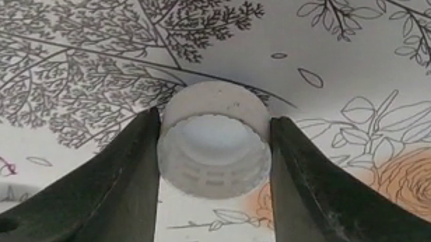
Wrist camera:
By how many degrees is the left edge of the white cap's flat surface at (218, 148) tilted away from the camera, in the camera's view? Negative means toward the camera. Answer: 0
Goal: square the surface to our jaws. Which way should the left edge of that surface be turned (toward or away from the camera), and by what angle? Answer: Turn it 1 degree away from the camera
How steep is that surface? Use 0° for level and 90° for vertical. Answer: 26 degrees
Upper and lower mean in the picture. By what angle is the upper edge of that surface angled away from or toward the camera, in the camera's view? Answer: 20 degrees toward the camera
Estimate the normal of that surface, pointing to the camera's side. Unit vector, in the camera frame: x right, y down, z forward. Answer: [0.00, 0.29, -0.96]
